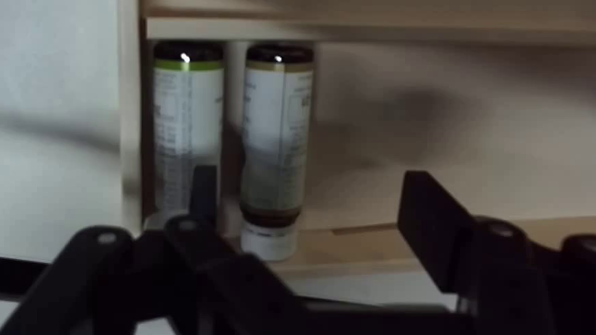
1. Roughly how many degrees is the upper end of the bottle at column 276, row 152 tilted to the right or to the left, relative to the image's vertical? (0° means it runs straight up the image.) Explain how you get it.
Ends: upper column 285, row 44; lower column 266, row 260
Result: 5 degrees right.
